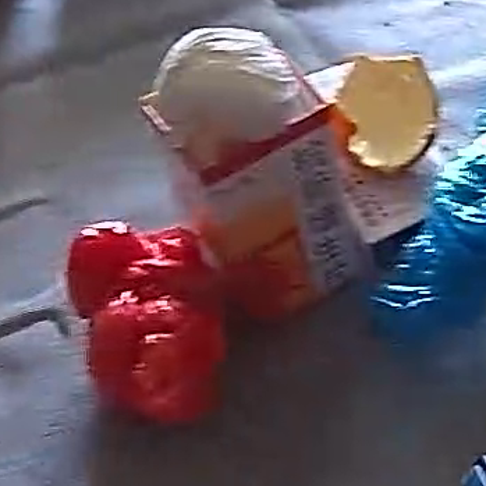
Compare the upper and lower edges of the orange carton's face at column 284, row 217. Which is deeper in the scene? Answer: Lower.
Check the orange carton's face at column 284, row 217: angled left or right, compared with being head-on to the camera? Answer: Right.
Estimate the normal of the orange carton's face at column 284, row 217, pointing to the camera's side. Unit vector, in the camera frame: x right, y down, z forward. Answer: (0.43, 0.58, -0.69)
